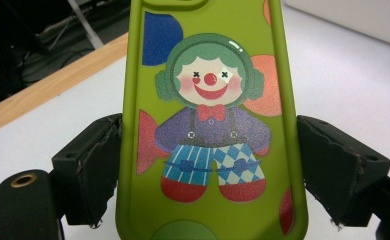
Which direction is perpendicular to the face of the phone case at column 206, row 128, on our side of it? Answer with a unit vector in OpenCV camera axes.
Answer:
[0.04, -0.23, -0.97]
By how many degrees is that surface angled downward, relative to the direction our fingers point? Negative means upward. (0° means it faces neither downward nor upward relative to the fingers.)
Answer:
-31
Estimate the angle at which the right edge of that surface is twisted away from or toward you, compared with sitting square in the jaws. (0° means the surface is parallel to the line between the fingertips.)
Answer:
1 degree away.
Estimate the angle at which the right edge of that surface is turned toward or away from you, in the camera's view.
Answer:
6 degrees away.
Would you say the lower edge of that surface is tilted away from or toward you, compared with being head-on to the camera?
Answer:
Toward.
